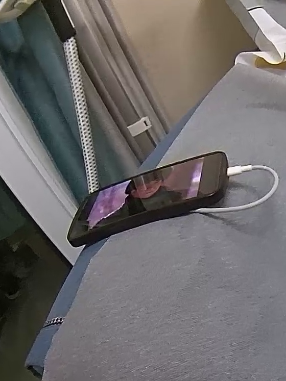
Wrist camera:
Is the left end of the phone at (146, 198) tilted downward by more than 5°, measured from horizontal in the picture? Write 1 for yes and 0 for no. 1
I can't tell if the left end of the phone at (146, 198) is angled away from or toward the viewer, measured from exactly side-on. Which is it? Away
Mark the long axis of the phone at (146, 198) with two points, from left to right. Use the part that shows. (65, 230) and (230, 173)
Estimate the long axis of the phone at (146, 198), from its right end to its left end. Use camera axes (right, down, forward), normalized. x=-0.90, y=0.27, z=0.34
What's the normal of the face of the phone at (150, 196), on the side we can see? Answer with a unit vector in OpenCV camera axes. x=-0.42, y=-0.77, z=-0.47
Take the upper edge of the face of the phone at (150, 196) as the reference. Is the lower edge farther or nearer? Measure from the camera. Nearer
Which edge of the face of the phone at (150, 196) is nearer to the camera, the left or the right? Right
